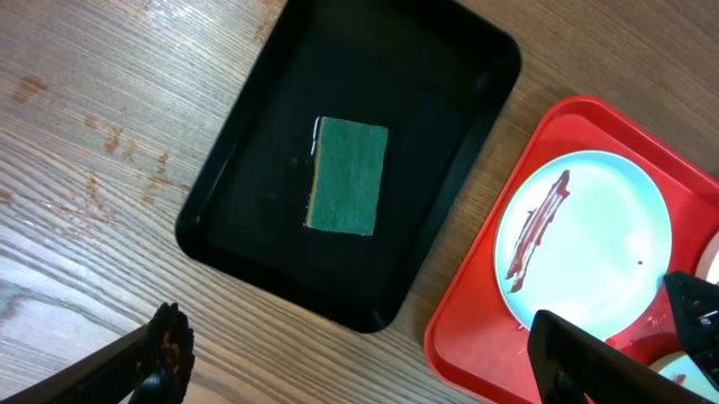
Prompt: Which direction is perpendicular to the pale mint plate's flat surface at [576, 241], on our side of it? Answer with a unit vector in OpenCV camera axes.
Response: x=0.13, y=0.09, z=-0.99

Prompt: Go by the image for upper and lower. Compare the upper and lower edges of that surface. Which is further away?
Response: lower

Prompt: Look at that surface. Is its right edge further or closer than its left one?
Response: further

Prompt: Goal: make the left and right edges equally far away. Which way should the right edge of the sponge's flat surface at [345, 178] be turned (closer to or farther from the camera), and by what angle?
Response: turn it 6° closer to the camera

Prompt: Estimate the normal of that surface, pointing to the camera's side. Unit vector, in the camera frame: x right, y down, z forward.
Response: x=0.14, y=0.09, z=-0.99

